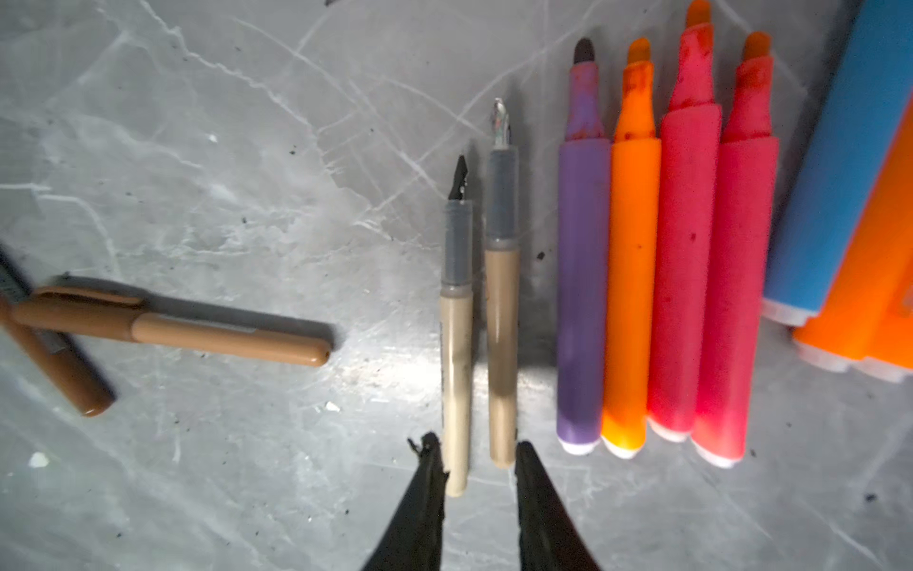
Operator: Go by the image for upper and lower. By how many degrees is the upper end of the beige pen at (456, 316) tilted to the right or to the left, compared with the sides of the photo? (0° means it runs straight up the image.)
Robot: 0 degrees
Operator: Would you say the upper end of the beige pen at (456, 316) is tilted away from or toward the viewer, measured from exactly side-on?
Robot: toward
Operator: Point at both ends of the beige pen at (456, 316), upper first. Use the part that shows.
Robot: (458, 155) and (456, 496)
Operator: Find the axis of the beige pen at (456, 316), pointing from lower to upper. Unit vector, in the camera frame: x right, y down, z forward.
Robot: x=0.00, y=-0.97, z=-0.25
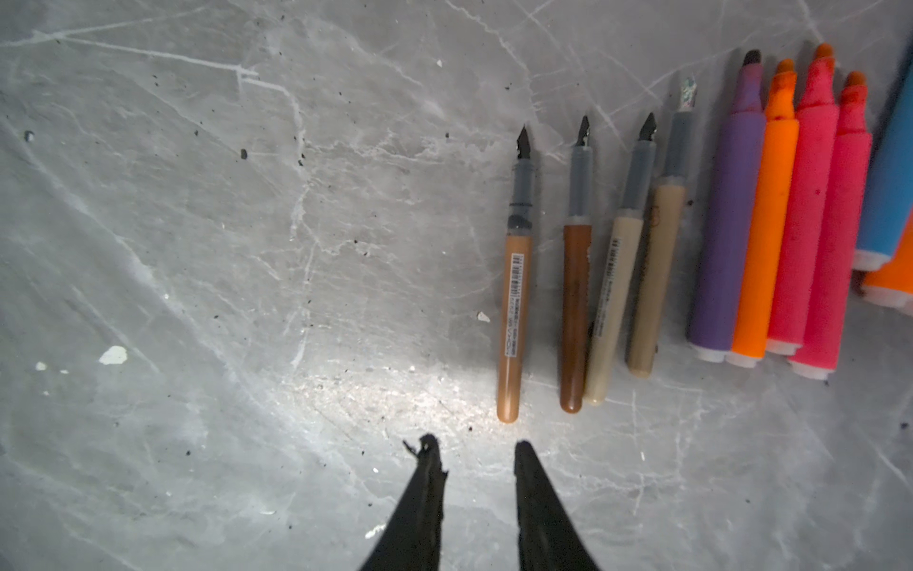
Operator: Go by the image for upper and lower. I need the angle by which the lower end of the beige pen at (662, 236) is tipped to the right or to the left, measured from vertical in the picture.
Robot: left by 11 degrees
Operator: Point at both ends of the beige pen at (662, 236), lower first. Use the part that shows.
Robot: (636, 375) and (692, 76)
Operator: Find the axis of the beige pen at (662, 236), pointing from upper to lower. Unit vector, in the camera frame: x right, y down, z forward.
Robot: x=-0.15, y=0.98, z=0.10
